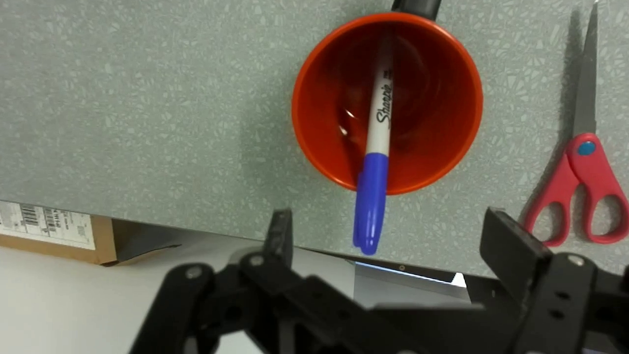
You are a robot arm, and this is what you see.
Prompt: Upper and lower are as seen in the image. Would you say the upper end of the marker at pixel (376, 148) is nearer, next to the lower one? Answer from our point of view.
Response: no

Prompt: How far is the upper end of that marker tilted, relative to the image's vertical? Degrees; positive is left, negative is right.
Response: -7

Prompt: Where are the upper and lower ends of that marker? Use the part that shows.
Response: (389, 36) and (364, 254)

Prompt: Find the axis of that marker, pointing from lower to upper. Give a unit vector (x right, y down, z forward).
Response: x=0.15, y=-0.94, z=0.29

